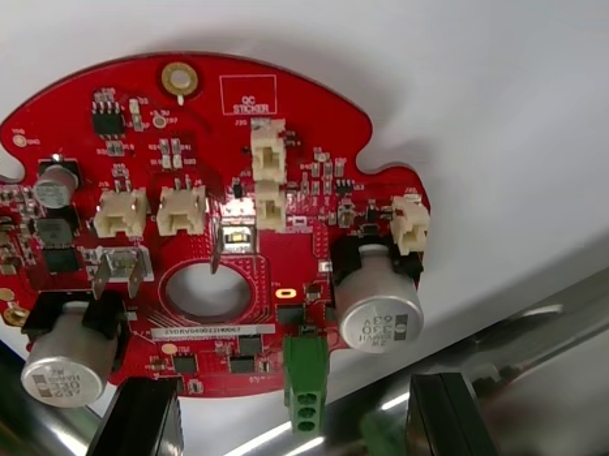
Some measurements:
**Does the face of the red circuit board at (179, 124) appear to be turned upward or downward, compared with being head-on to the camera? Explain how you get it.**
Normal (right, down, forward): x=0.06, y=0.63, z=-0.77
Result: down

